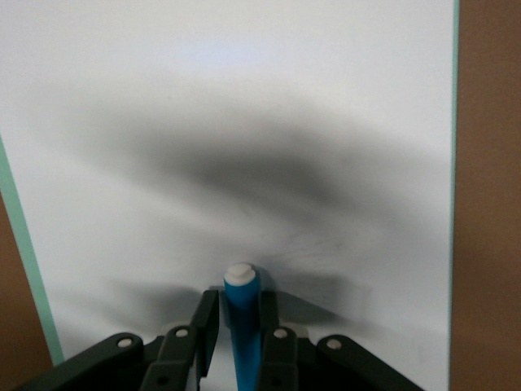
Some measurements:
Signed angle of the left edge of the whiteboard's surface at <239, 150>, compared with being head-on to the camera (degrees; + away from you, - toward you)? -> 8
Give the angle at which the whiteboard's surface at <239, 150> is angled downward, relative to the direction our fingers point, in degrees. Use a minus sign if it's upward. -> 6
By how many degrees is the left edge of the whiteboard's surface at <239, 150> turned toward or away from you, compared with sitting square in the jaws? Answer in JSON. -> {"direction": "away", "degrees": 4}
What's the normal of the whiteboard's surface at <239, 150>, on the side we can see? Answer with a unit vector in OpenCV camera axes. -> x=-0.07, y=0.21, z=-0.97
